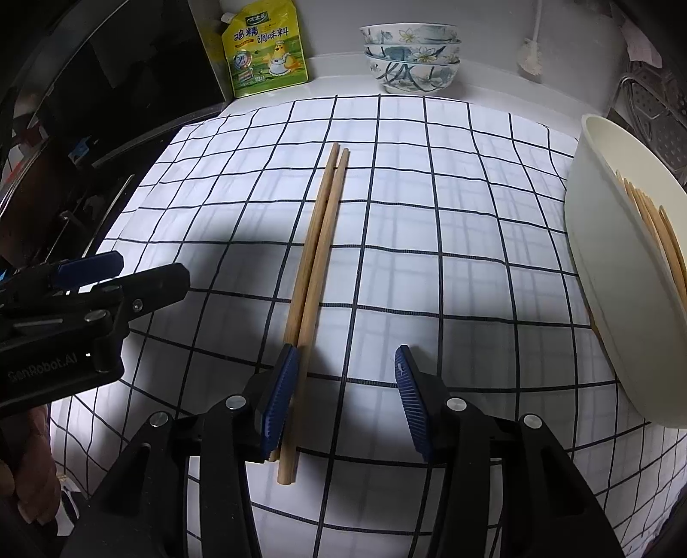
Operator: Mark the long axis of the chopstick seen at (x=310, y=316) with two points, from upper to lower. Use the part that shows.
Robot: (x=346, y=148) and (x=284, y=484)
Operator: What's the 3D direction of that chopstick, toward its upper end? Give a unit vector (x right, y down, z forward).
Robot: [0.13, -0.87, 0.47]
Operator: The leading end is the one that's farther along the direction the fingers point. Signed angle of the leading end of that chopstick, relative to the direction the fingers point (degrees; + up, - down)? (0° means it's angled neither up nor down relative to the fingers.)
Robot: 50
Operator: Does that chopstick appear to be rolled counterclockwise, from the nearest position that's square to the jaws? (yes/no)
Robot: no
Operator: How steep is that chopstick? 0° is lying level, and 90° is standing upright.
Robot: 0°
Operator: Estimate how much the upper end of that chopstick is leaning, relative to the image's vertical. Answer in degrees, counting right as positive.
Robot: 10
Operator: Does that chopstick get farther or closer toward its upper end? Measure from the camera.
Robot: farther
